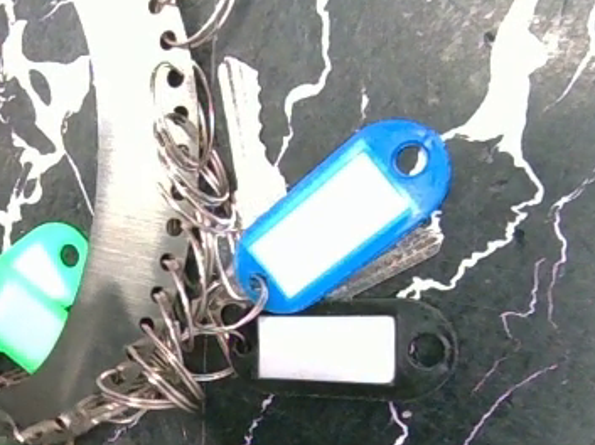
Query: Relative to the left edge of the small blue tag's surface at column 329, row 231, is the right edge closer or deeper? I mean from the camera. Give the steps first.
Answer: Normal (right, down, forward): [-0.25, 0.03, -0.97]
Result: closer
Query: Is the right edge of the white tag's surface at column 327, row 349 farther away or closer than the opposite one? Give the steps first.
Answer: Normal (right, down, forward): [-0.30, 0.04, -0.95]
Result: closer
